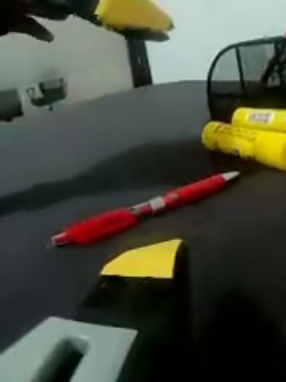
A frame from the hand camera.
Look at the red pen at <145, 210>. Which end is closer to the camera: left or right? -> the left end
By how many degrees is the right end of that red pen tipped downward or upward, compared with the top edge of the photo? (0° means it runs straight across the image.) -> upward by 20 degrees
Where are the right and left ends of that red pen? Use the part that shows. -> <238, 173> and <50, 242>
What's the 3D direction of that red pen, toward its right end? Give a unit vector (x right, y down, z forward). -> x=0.91, y=-0.34, z=0.23
